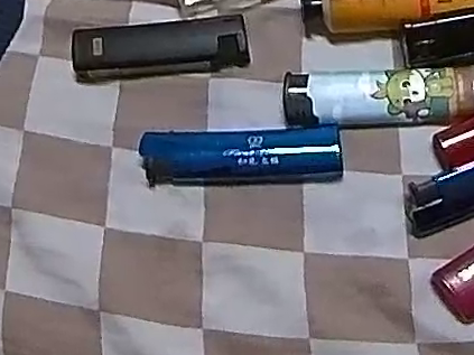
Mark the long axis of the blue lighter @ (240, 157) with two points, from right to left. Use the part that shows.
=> (342, 152) and (138, 156)
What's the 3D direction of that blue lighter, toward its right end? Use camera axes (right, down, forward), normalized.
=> (1.00, -0.03, -0.09)
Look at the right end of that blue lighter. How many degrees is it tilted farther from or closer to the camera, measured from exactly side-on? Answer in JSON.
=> {"direction": "closer", "degrees": 5}
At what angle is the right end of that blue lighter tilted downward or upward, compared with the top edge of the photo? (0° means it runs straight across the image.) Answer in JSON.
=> {"direction": "up", "degrees": 1}
